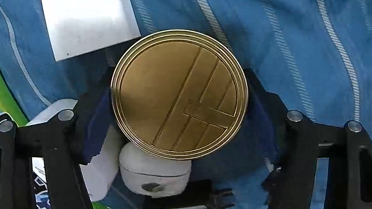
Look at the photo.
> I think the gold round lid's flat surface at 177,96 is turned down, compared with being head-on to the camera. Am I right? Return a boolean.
True
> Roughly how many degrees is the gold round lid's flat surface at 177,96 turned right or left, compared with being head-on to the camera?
4 degrees left
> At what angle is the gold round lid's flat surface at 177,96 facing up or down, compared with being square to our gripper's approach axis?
20 degrees up
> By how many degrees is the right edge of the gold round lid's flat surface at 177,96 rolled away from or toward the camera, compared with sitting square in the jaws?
5 degrees toward
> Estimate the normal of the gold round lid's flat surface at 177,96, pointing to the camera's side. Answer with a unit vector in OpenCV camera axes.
x=-0.04, y=0.31, z=-0.95
